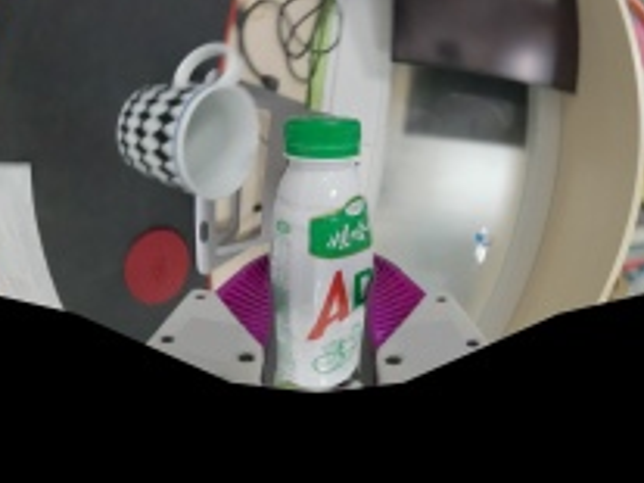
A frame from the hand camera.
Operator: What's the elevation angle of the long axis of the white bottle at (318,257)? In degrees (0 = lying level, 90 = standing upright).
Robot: 5 degrees
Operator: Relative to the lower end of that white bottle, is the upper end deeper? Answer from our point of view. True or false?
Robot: False
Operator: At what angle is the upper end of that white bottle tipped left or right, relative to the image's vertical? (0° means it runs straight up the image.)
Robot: Right by 2 degrees
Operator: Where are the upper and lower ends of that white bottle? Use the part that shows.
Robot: (324,118) and (313,388)
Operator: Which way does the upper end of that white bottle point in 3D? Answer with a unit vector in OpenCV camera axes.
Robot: (0.04, -0.94, -0.35)
